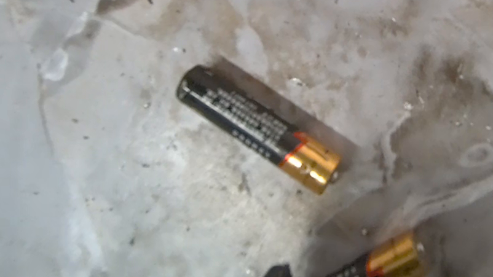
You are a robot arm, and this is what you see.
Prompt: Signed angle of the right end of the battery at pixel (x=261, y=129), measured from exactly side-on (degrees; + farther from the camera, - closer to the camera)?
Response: -13

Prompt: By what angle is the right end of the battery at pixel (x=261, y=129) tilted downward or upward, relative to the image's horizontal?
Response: 35 degrees downward

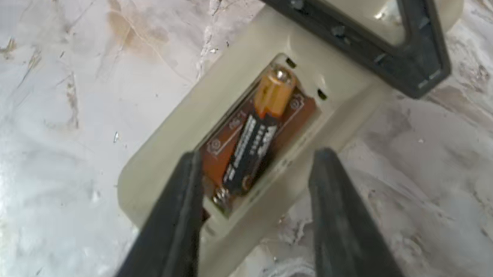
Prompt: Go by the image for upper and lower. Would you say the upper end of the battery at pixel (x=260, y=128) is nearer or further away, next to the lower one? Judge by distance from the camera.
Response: nearer

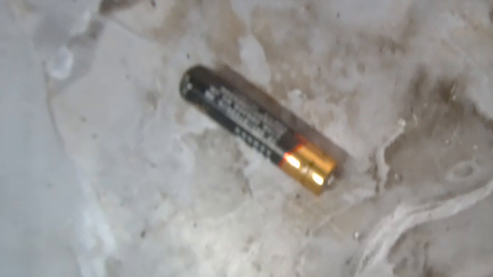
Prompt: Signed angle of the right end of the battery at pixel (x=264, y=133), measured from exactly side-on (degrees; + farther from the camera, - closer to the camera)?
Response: -21

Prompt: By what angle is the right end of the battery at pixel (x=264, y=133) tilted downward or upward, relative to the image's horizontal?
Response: 35 degrees downward

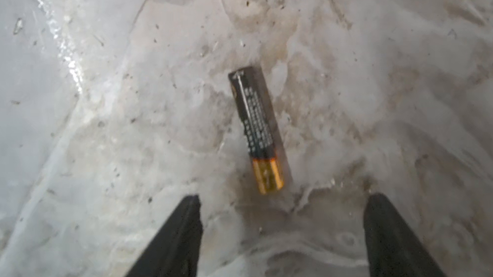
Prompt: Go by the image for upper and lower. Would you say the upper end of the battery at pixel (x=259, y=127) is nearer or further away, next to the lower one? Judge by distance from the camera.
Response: nearer

